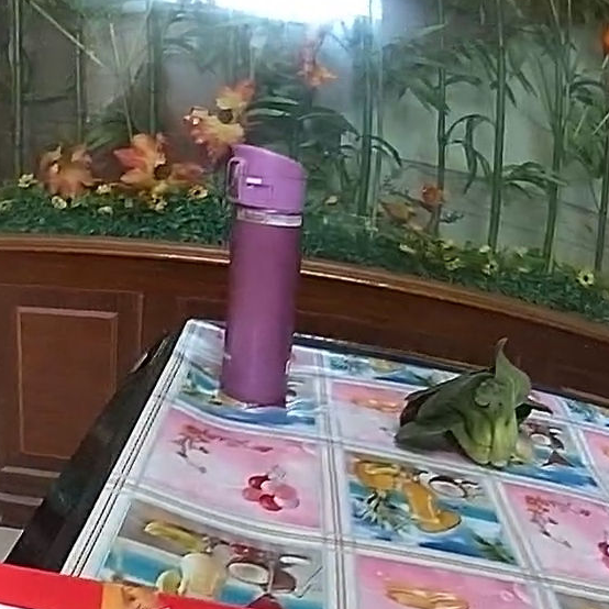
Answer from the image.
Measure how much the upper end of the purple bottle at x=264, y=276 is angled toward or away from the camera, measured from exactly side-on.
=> Toward by 13°
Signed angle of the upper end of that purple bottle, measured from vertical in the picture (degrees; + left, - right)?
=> -5
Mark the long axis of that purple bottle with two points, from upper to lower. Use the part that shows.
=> x=272, y=147 and x=250, y=404
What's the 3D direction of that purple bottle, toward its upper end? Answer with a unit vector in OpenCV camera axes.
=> x=0.14, y=-0.96, z=-0.24
